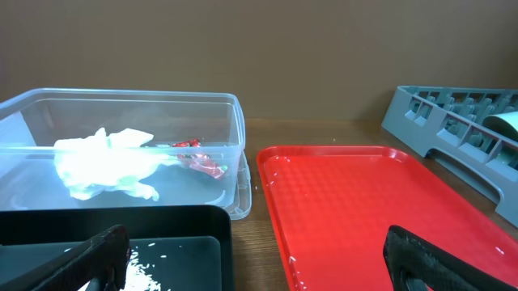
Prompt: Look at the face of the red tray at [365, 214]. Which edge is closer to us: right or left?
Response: the left edge

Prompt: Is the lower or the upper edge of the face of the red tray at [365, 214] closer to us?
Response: the lower edge

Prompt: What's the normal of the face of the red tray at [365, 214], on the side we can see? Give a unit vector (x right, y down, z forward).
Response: (0.08, -0.87, -0.49)

